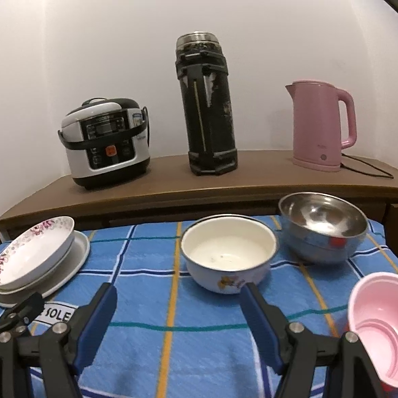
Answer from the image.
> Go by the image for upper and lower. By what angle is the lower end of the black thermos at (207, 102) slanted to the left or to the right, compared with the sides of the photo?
to the right by 10°
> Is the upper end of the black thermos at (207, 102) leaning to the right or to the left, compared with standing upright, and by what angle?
to the left by 3°
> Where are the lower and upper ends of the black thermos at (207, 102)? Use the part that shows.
(217, 175) and (192, 32)
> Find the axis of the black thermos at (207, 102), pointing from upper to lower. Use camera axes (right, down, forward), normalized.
[0.13, 0.92, 0.38]
